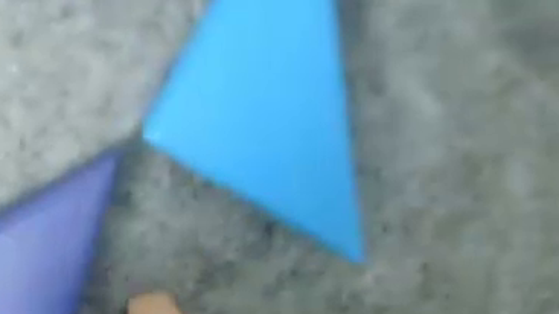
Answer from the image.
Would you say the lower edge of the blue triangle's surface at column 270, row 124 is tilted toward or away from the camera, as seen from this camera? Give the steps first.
Normal (right, down, forward): [0.15, 0.21, -0.97]
Result: Away from the camera
